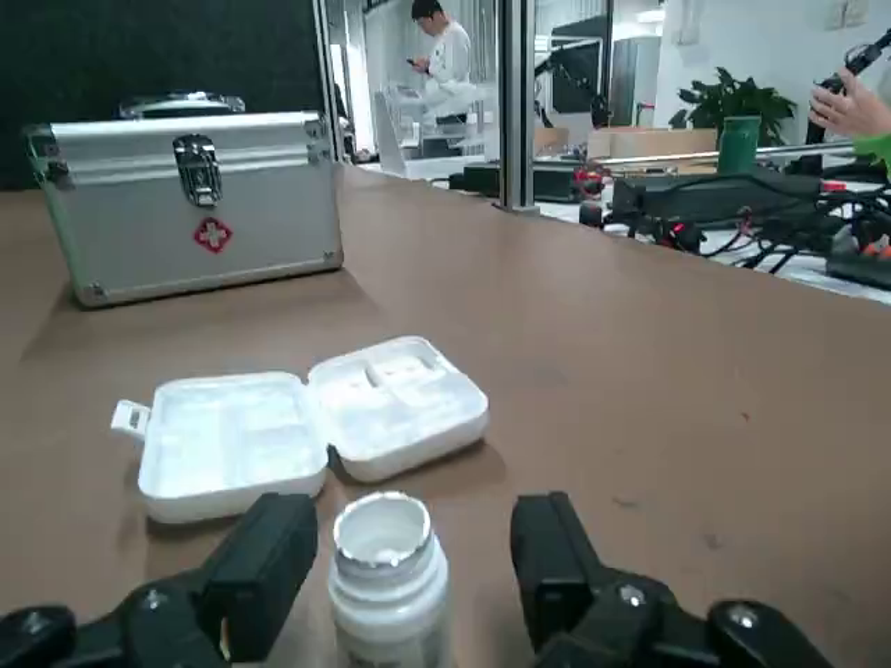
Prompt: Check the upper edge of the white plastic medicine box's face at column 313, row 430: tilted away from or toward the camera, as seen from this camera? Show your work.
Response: Normal (right, down, forward): x=-0.05, y=-0.93, z=-0.37
Result: Away from the camera.

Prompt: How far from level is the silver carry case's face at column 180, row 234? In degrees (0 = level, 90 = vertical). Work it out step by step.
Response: Normal (right, down, forward): x=0.41, y=0.33, z=-0.85
Up: x=-0.05, y=-0.92, z=-0.38
Result: 90°.

